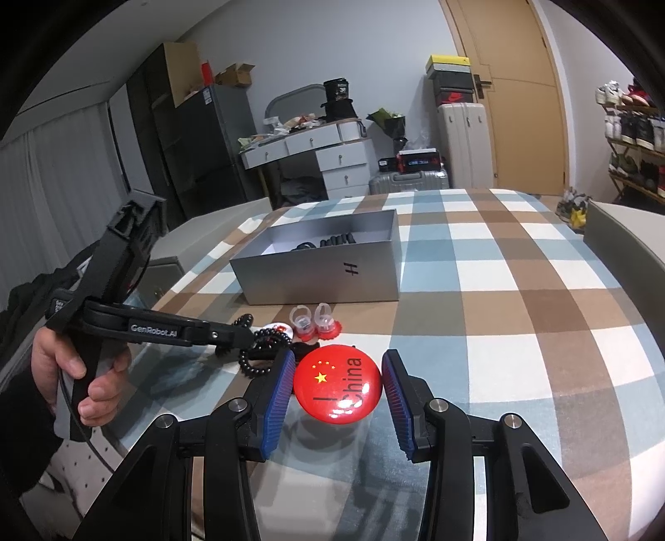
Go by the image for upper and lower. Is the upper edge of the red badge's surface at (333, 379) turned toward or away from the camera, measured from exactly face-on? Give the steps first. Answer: Normal (right, down, forward): [0.02, -0.83, -0.56]
Result: away
